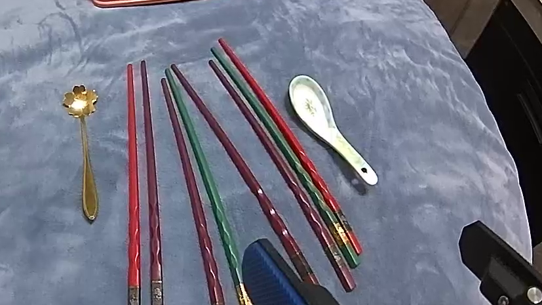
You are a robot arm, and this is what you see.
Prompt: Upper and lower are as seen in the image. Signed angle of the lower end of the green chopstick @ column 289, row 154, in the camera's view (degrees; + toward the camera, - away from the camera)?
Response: 18

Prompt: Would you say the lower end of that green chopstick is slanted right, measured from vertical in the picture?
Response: yes

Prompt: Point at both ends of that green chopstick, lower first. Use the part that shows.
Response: column 356, row 267 and column 212, row 48

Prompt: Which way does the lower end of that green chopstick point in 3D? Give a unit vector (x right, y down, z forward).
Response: [0.54, 0.78, -0.31]

